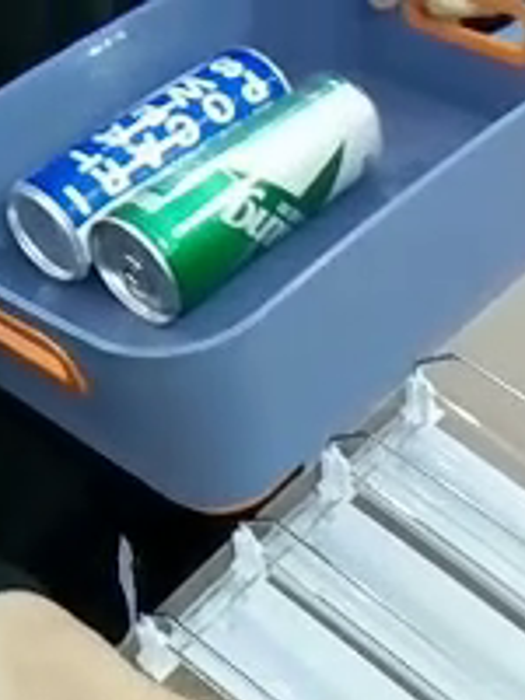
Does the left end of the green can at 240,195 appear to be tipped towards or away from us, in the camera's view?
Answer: Towards us.
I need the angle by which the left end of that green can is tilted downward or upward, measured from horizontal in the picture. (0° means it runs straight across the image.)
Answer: 36 degrees downward.
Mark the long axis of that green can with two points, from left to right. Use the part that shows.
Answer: 112,292 and 372,103
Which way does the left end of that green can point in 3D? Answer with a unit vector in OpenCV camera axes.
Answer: x=-0.68, y=0.58, z=-0.46
